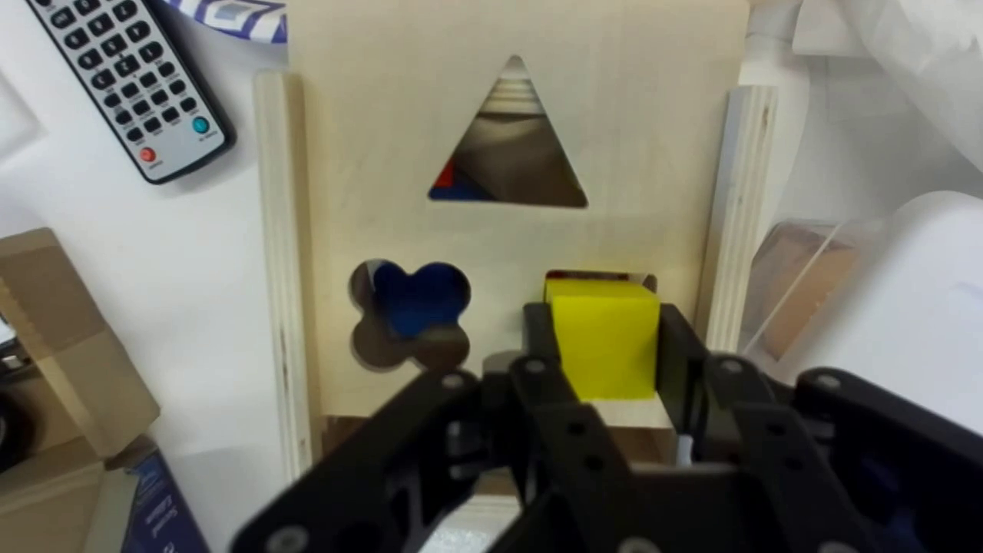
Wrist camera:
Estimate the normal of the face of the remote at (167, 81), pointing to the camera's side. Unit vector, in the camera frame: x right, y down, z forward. (-0.01, 0.28, -0.96)
